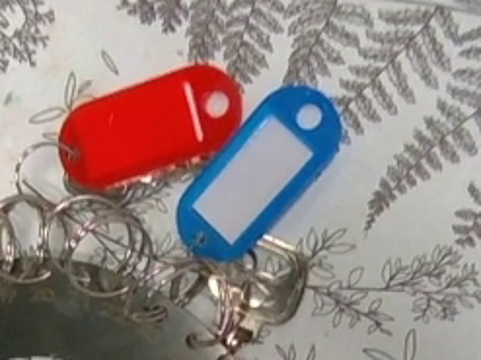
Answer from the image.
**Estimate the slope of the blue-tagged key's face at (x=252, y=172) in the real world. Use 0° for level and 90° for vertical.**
4 degrees

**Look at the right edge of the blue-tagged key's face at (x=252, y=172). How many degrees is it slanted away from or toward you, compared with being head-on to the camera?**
10 degrees toward

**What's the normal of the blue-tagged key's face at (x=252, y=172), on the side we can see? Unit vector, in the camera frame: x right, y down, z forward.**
x=-0.18, y=-0.09, z=-0.98

